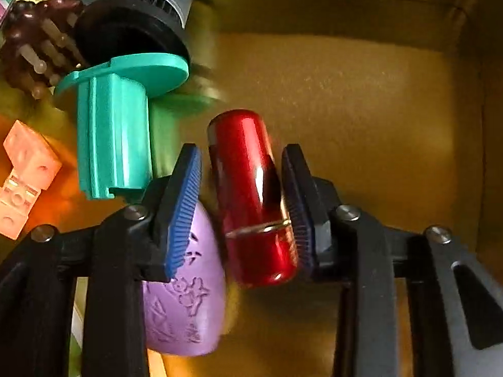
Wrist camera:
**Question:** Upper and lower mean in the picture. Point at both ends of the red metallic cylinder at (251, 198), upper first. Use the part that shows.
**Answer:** (234, 109) and (268, 285)

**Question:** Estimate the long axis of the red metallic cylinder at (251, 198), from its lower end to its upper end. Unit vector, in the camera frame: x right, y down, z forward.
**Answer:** [-0.19, -0.98, 0.05]

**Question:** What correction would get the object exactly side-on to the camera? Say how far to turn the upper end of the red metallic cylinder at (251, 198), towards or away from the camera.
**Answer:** Turn it 1 deg towards the camera

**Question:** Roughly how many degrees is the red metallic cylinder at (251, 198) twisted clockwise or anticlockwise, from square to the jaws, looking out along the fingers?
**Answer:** 14 deg anticlockwise

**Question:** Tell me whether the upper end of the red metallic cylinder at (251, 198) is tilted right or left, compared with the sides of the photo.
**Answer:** Left

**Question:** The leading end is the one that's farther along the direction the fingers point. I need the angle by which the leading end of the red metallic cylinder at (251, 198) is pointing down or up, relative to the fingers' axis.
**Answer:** 50 deg up

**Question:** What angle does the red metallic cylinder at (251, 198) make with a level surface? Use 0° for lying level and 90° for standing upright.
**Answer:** 3 deg

